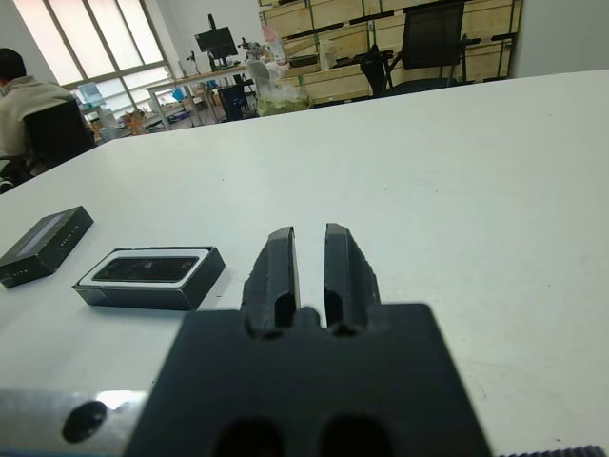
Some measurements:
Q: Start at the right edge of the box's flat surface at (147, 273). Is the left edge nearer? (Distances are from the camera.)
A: no
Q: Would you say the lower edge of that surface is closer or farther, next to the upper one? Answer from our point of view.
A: closer
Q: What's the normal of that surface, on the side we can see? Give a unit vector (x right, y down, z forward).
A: (-0.22, -0.81, -0.54)
